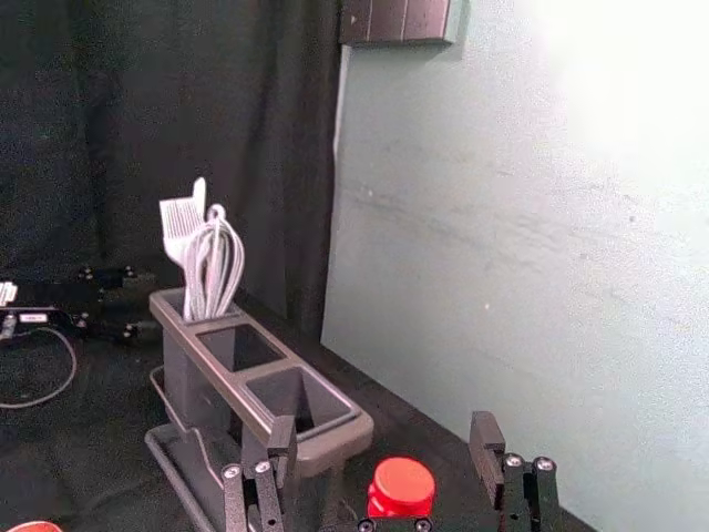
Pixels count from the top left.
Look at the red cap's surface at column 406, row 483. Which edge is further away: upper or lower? the upper edge
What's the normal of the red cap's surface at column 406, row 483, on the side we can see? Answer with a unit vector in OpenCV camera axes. x=0.05, y=-0.93, z=-0.37
